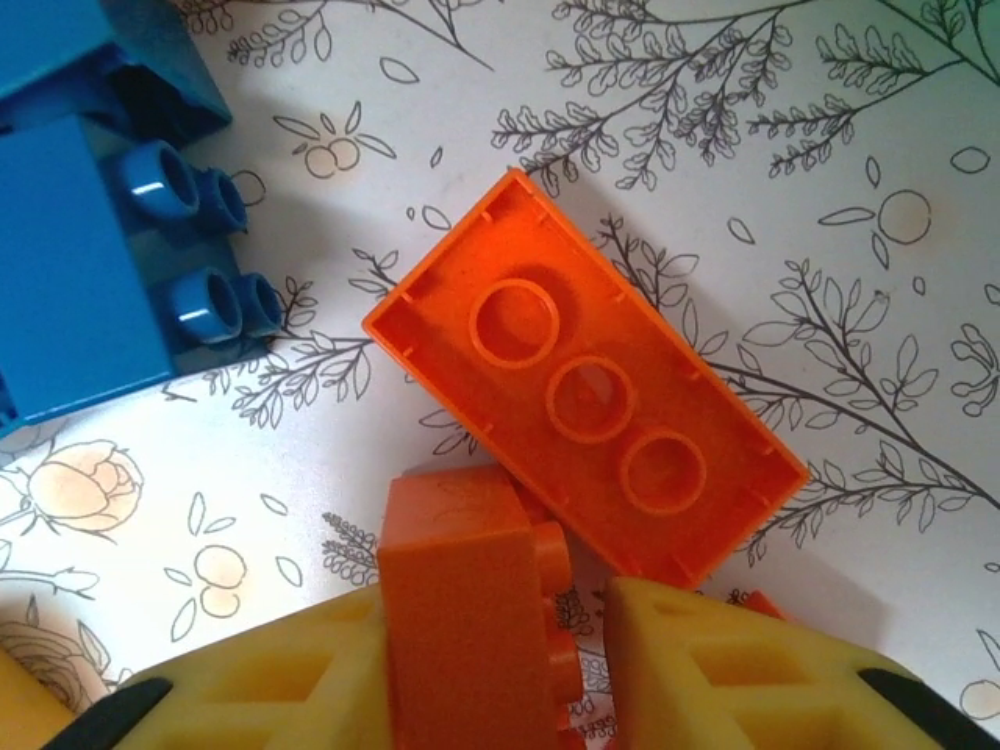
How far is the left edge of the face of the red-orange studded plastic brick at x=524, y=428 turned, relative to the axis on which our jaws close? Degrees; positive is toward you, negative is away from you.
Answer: 1
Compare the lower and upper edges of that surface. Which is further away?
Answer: lower
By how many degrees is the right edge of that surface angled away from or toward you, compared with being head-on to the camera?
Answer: away by 3°
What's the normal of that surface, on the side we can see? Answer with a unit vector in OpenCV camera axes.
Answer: [0.01, 0.11, -0.99]
